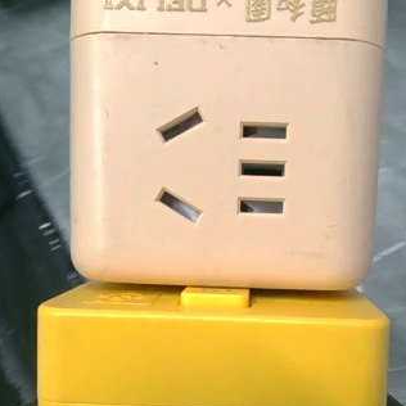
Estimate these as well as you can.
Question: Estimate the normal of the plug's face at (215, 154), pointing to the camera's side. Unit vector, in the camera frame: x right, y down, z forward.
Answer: x=-0.08, y=-0.07, z=-0.99

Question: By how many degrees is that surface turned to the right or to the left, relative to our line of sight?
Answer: left by 3°

